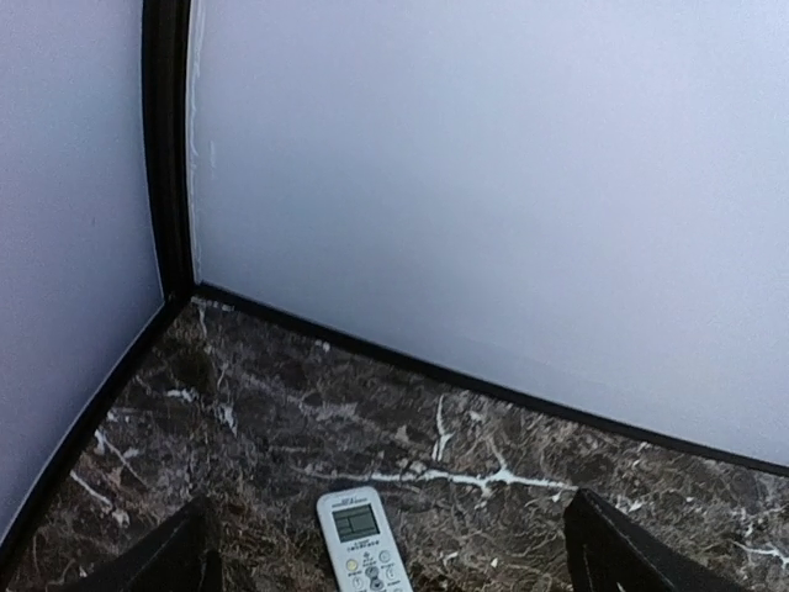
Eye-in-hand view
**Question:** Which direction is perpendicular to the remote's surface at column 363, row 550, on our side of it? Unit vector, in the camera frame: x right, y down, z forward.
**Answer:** x=0.23, y=-0.71, z=-0.66

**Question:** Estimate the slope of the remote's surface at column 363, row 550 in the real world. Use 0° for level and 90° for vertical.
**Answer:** 0 degrees

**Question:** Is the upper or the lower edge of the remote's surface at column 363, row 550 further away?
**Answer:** the upper edge

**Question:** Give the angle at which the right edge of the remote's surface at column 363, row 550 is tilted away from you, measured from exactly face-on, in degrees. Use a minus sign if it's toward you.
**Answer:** 10

